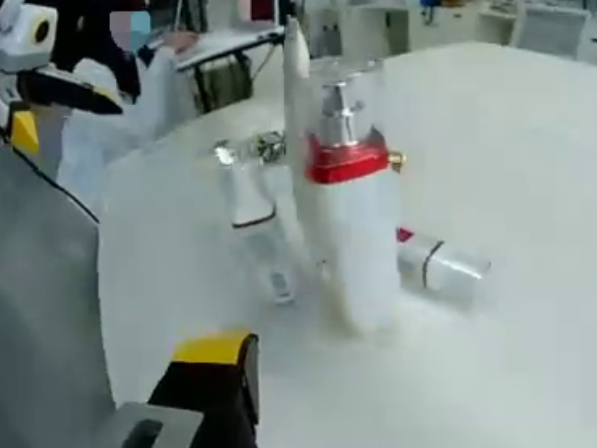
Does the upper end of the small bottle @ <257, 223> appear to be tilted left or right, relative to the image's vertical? left
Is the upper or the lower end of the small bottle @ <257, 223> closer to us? upper
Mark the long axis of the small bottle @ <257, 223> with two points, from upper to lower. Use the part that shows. <234, 141> and <286, 303>
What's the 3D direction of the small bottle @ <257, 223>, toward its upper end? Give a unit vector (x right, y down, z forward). (-0.20, -0.79, -0.58)
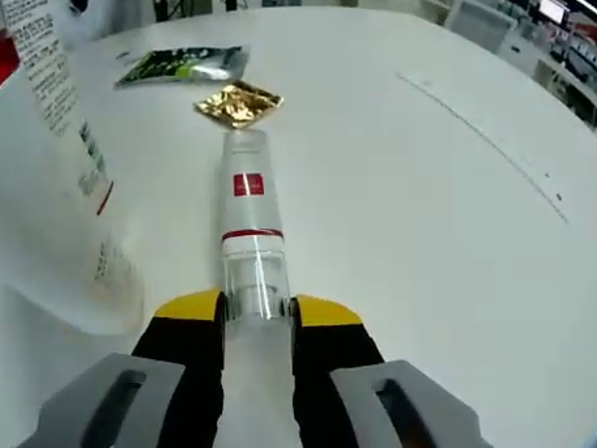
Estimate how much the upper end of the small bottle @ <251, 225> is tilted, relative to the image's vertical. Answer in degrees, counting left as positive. 4
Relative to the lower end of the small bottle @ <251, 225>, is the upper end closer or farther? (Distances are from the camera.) farther
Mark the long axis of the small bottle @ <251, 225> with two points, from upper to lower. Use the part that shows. <244, 130> and <258, 320>
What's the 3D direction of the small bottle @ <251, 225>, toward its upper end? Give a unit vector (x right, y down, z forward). (-0.17, -0.81, 0.57)
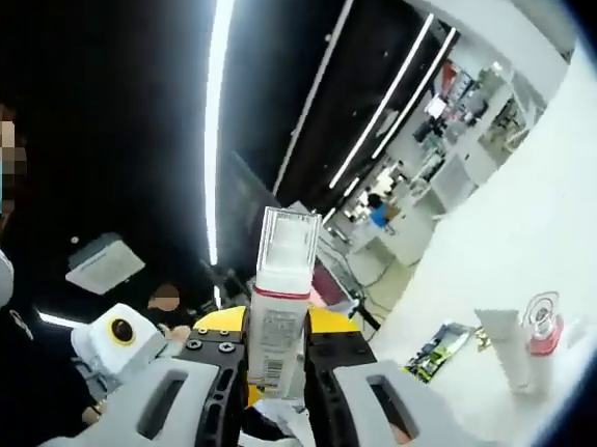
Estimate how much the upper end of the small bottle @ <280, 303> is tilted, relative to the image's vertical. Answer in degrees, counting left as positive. -8
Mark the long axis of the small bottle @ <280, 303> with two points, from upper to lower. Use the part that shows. <291, 210> and <267, 394>
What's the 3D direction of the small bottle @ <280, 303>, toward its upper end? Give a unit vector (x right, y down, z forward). (0.11, -0.99, -0.04)
